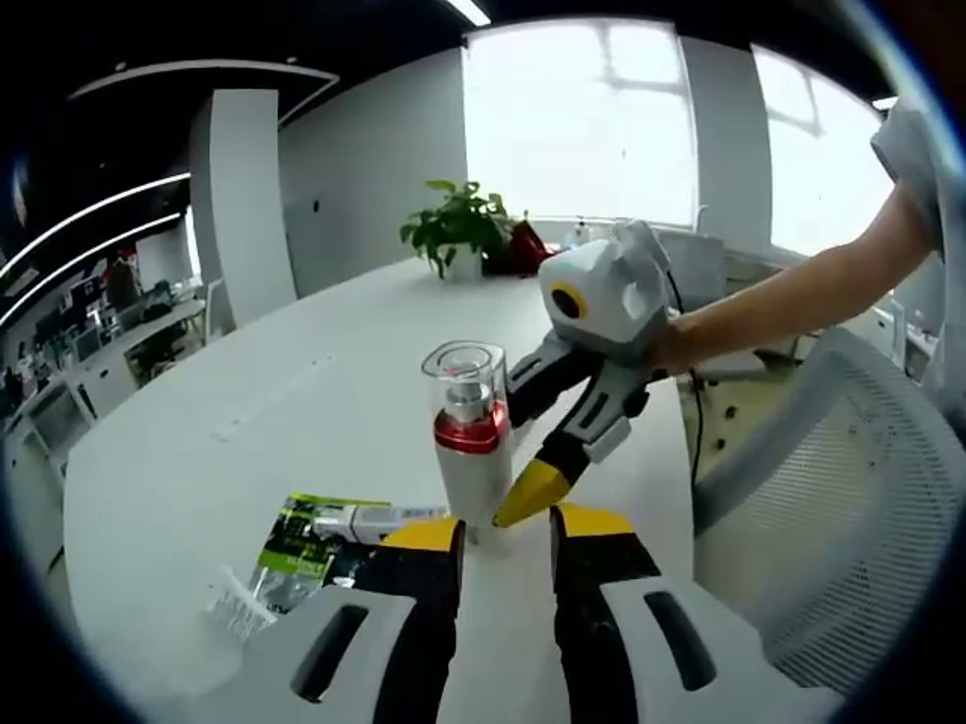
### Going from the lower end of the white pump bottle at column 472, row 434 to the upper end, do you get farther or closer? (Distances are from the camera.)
closer

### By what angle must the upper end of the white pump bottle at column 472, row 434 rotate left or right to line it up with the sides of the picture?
turn it right by 7 degrees

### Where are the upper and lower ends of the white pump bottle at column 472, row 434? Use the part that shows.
column 461, row 340 and column 484, row 527

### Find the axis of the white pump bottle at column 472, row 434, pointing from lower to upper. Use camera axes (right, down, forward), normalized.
x=-0.09, y=-0.94, z=-0.33

